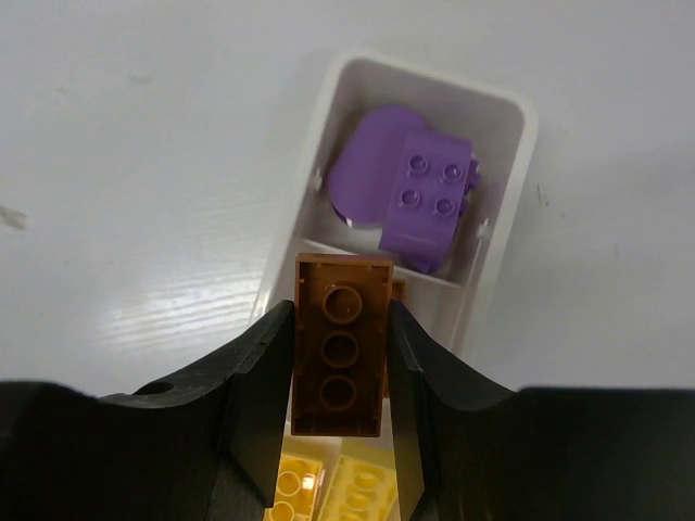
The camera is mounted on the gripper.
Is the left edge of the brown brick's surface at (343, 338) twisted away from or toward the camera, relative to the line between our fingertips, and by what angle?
0 degrees.

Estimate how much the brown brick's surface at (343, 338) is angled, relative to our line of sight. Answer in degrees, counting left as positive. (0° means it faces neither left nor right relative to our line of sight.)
3

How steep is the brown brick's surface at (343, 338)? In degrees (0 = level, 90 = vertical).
4 degrees.

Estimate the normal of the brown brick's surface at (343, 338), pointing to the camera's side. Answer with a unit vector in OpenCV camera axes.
[-0.03, 0.03, -1.00]

